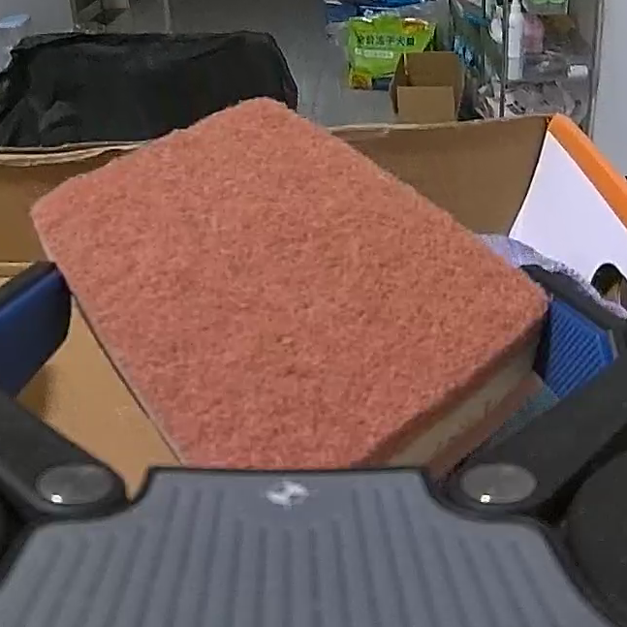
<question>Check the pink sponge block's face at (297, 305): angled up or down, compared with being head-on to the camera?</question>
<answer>Up</answer>
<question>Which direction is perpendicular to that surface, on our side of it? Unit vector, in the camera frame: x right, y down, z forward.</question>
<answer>x=-0.07, y=-0.64, z=-0.76</answer>
